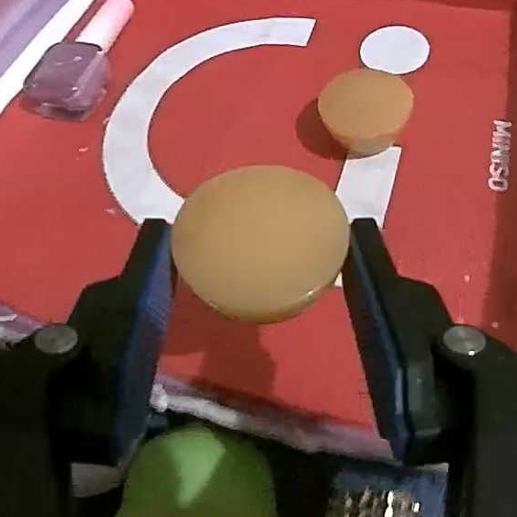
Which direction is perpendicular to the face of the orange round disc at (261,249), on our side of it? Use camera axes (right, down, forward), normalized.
(-0.08, -0.52, -0.85)

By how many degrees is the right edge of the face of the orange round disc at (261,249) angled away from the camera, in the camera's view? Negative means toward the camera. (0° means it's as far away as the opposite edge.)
-5

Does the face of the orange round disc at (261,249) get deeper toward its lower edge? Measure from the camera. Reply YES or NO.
NO

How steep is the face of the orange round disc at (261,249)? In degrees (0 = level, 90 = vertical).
3 degrees

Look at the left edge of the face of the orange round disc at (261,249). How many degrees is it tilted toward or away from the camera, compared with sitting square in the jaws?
5 degrees away

